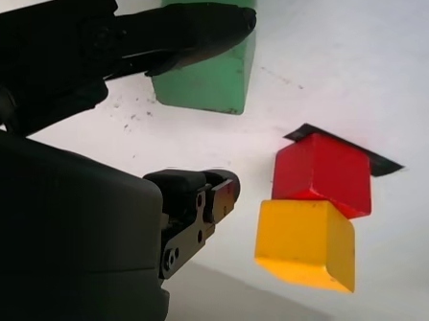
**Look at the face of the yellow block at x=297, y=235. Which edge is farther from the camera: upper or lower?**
Upper

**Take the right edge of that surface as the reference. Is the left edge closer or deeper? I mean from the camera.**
Deeper

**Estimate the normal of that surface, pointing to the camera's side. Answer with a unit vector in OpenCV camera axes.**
(-0.59, -0.44, -0.68)

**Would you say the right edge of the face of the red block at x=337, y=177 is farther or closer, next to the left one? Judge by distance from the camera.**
Farther

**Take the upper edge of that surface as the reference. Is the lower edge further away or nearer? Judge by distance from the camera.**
Nearer

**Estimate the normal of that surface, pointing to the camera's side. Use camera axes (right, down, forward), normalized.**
(0.44, -0.31, -0.84)

